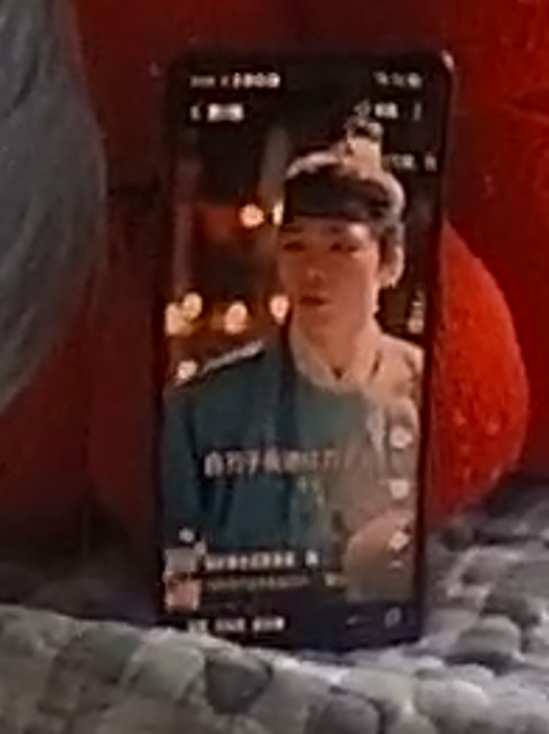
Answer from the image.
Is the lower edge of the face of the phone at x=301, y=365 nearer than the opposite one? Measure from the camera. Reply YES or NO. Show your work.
Normal (right, down, forward): (0.04, 0.18, -0.98)
Result: NO
